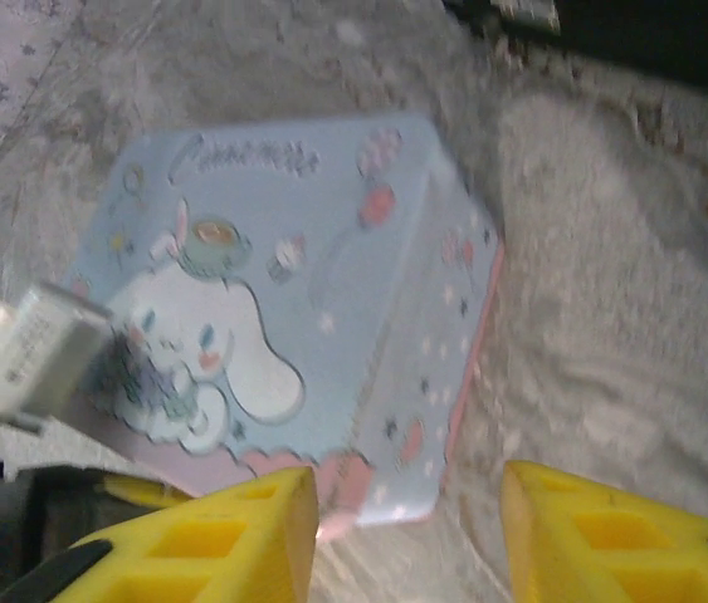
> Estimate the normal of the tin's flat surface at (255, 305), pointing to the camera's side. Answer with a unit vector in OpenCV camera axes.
(-0.54, -0.31, -0.79)
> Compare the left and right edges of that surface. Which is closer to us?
right
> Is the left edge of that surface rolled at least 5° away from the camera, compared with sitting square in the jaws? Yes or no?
yes
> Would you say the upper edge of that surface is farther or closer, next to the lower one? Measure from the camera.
farther
